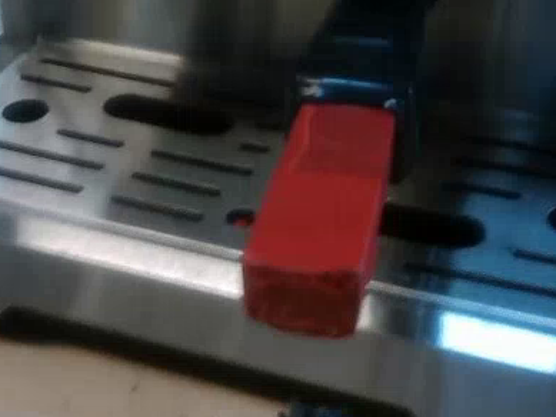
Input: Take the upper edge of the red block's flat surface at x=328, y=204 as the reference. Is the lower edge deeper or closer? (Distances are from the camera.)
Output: Closer.
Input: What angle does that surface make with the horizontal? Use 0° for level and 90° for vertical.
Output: 3 deg.
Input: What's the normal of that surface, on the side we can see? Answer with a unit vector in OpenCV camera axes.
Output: x=-0.04, y=-0.77, z=-0.64
